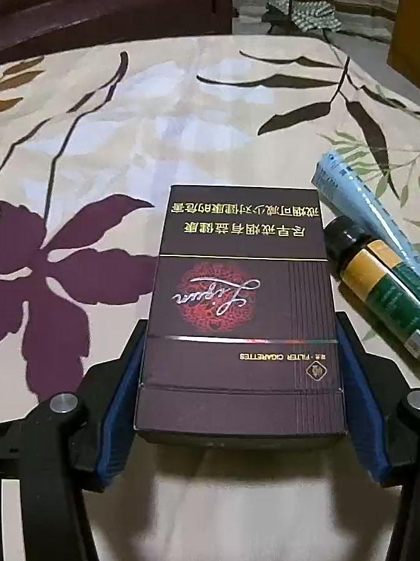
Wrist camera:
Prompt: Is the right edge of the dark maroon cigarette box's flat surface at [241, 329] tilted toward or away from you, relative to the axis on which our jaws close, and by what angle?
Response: away by 1 deg

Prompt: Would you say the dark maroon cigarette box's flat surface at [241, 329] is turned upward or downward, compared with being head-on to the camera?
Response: up

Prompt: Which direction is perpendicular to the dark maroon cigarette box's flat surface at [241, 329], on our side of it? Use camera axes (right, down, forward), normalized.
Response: [-0.03, -0.53, -0.85]

